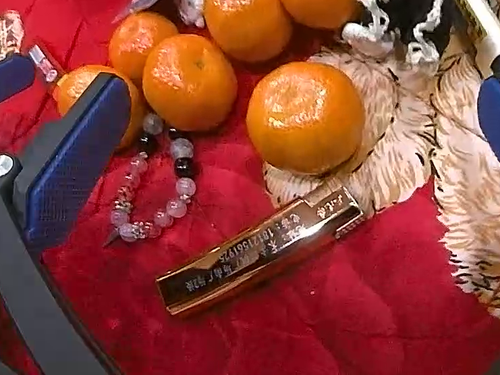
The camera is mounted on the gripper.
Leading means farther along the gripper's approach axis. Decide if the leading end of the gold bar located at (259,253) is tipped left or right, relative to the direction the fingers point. right
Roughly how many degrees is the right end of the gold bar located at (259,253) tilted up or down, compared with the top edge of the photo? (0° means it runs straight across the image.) up by 30°
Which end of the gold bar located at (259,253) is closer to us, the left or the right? the right end
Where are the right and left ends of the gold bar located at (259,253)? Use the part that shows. (351,193) and (162,303)
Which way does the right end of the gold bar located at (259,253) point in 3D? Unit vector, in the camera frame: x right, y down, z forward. [0.80, -0.55, -0.23]
